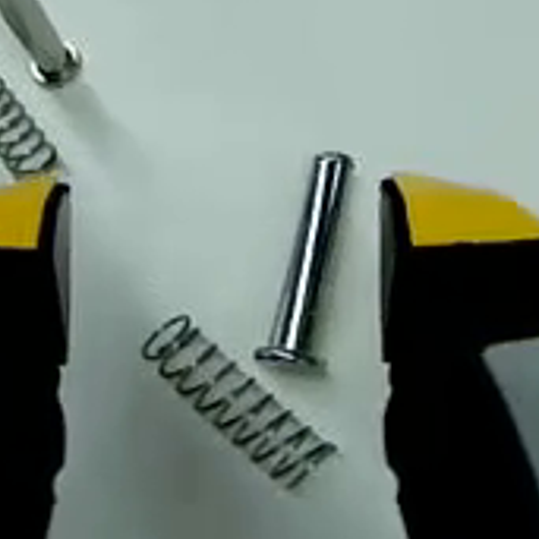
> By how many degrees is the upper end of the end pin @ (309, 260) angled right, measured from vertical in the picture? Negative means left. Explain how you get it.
Ends: upper (333, 153); lower (282, 365)
Result: 14
